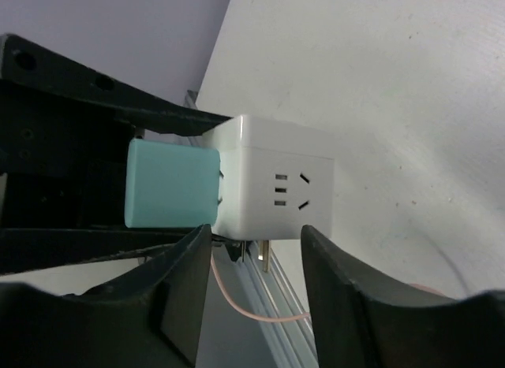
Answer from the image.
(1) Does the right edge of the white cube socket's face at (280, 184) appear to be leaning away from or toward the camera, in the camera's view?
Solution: Away.
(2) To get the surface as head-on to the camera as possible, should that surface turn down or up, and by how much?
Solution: Turn it 1° down.
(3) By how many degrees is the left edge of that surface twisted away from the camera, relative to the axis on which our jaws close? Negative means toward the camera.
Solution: -25
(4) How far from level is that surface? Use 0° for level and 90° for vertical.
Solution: 80°.
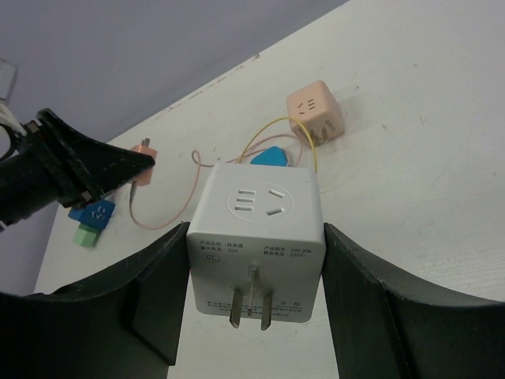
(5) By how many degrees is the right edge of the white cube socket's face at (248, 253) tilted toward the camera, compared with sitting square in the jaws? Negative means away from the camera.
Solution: 4
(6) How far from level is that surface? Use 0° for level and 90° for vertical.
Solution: 65°.
